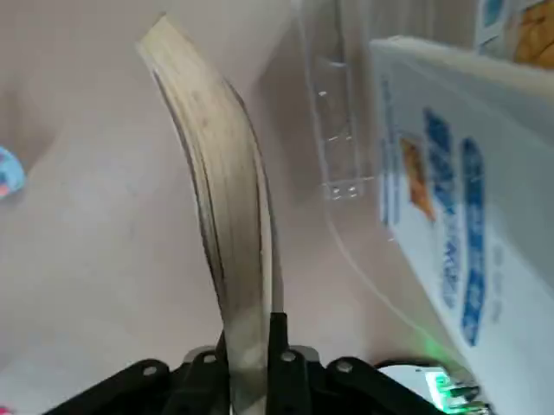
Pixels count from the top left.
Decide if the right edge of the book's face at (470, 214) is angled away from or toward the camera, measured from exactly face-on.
Toward

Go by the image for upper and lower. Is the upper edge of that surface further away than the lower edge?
No

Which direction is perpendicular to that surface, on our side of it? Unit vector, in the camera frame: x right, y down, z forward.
(-0.97, 0.25, 0.05)

